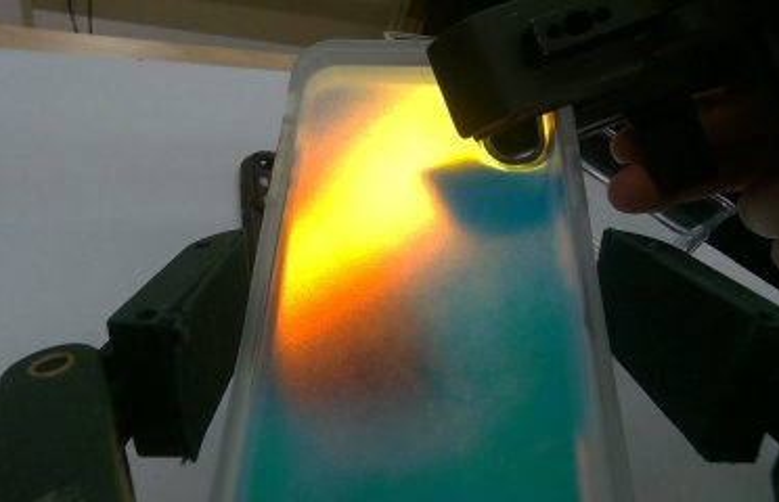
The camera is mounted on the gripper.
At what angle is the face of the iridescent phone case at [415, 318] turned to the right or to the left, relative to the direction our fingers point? left by 6°
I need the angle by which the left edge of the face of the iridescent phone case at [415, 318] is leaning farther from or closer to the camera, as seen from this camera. 0°
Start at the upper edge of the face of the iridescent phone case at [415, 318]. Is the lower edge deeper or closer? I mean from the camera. closer
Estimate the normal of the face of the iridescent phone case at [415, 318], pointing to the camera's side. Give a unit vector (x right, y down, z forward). (-0.06, -0.37, -0.93)
